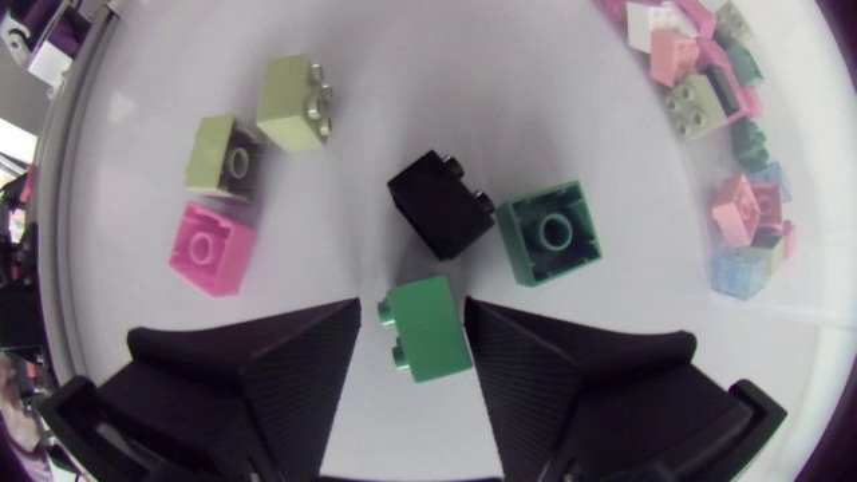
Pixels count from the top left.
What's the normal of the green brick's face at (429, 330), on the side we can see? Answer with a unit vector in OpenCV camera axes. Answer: [-0.02, -0.07, -1.00]
